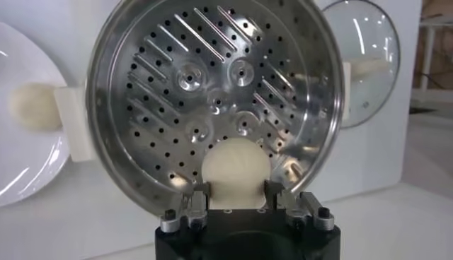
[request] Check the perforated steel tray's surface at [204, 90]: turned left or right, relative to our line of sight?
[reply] Right.
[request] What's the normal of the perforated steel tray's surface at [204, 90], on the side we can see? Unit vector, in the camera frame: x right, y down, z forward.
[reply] (0.24, 0.19, -0.95)
